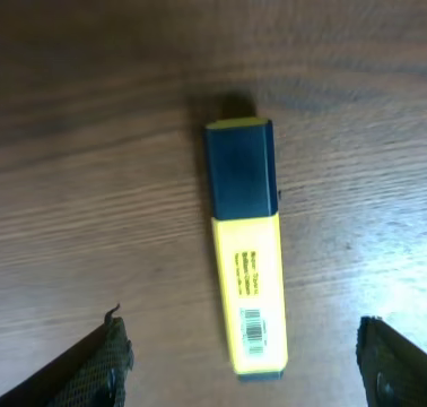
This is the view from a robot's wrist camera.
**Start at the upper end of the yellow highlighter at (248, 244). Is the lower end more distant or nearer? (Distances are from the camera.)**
More distant.

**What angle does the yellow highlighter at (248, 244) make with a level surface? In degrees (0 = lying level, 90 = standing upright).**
2 deg.

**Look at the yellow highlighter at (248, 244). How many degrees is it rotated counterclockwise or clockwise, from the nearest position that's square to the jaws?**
Counterclockwise by 5 deg.

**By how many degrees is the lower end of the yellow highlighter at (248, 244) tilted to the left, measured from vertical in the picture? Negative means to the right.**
-5

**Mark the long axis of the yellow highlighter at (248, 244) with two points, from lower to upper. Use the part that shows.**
(261, 379) and (236, 118)

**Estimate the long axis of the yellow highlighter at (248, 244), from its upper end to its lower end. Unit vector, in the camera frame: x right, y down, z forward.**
x=0.12, y=0.92, z=0.38

